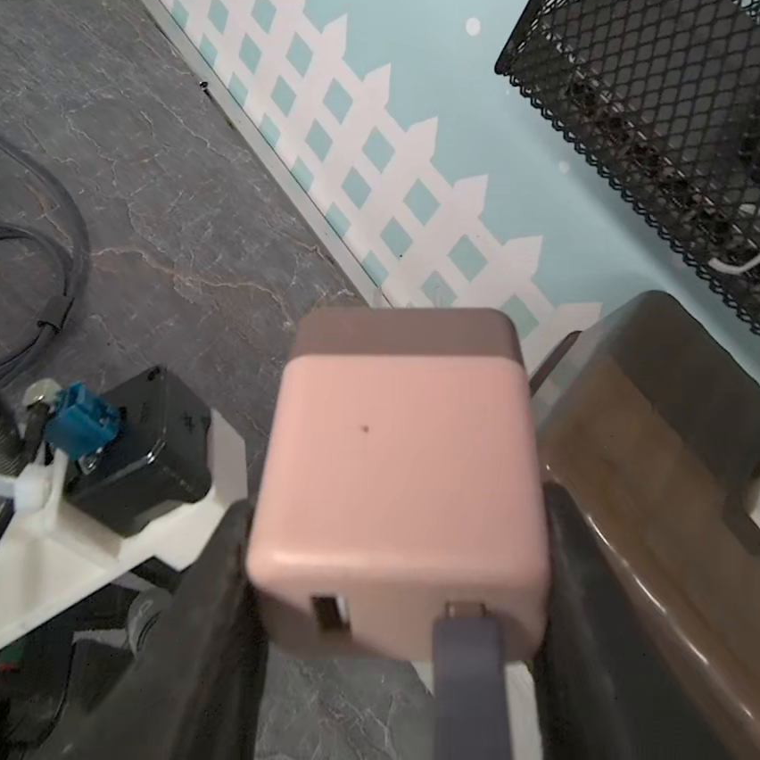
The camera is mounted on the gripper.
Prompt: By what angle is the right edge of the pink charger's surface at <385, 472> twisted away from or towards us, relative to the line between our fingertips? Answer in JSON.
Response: {"direction": "towards", "degrees": 4}

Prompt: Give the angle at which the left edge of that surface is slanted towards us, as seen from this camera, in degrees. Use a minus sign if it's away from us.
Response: -5

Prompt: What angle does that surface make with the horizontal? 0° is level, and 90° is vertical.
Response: 29 degrees.

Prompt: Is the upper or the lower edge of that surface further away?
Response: The upper edge.

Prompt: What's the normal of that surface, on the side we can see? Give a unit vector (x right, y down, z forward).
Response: x=-0.08, y=-0.58, z=-0.81

